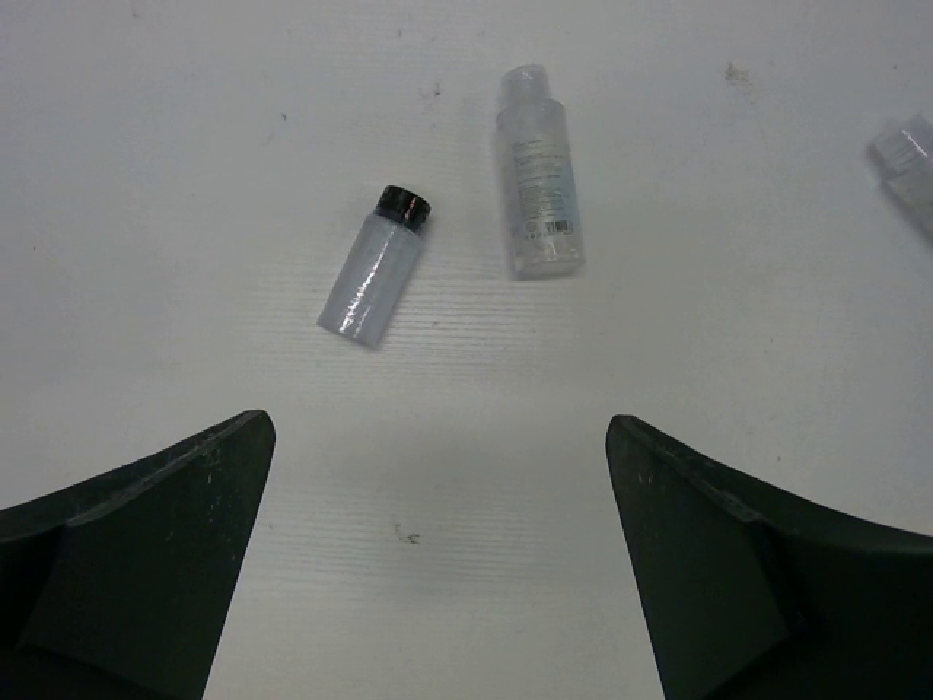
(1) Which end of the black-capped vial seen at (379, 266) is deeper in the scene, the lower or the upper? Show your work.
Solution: Ends: upper (411, 192); lower (348, 339)
Axis, lower to upper (right, down, forward): [0.38, -0.92, 0.08]
Result: The upper end
